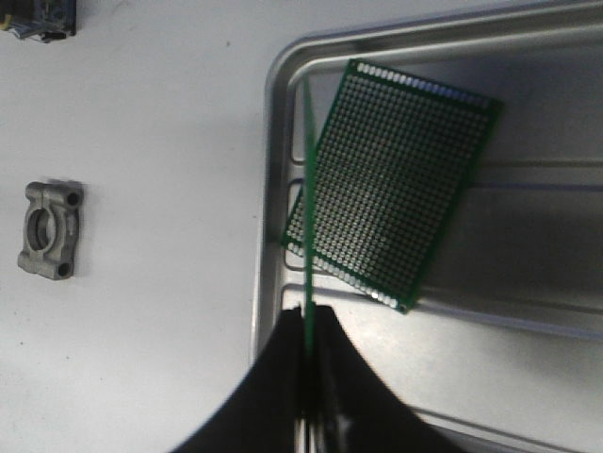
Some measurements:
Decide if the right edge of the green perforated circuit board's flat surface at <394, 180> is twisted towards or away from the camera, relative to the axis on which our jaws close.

Towards.

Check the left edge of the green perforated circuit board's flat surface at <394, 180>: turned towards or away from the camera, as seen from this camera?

Away.

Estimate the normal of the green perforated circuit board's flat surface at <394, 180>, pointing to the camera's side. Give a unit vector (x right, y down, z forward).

(-0.52, 0.02, -0.85)

